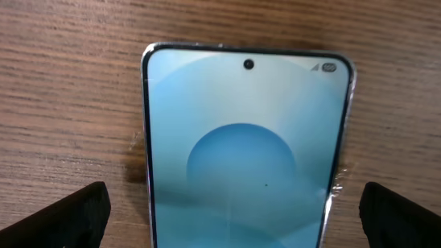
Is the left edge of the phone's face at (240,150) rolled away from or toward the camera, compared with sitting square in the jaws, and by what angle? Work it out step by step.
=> Normal (right, down, forward): [-0.05, 0.37, -0.93]
Line between the fingertips: [1.00, 0.01, -0.06]
Result: 1 deg toward
